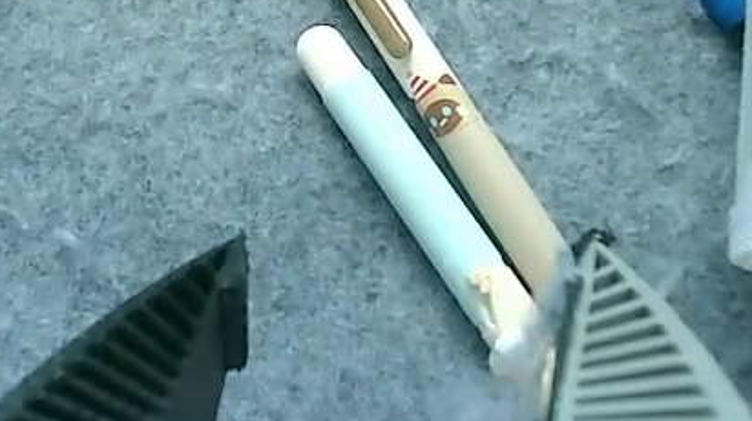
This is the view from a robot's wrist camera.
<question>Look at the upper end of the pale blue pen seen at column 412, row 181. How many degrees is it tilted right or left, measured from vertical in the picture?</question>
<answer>Left by 34°</answer>
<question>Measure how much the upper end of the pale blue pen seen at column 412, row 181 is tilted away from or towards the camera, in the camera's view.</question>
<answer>Away by 11°</answer>
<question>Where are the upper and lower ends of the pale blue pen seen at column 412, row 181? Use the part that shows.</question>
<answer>column 308, row 29 and column 523, row 344</answer>
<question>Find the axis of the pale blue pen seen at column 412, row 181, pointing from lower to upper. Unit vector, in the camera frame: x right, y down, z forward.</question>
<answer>(-0.53, -0.83, 0.18)</answer>
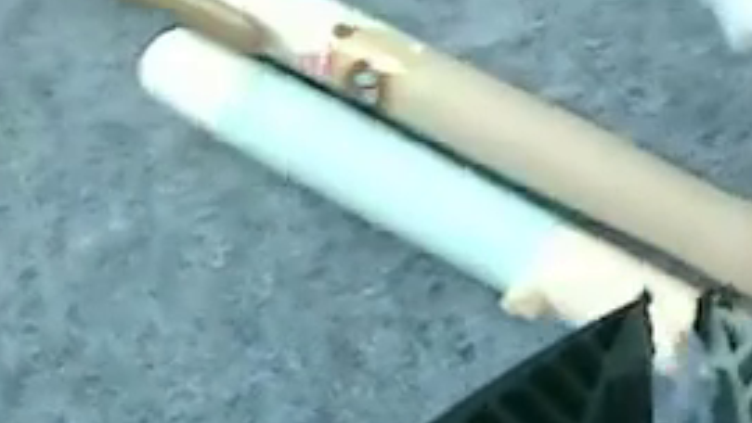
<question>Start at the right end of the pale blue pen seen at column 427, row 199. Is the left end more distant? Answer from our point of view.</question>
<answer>Yes</answer>
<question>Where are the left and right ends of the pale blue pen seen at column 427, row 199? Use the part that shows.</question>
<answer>column 145, row 50 and column 686, row 337</answer>
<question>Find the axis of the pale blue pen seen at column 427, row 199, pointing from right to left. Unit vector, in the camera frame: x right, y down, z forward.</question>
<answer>(-0.81, -0.46, 0.36)</answer>
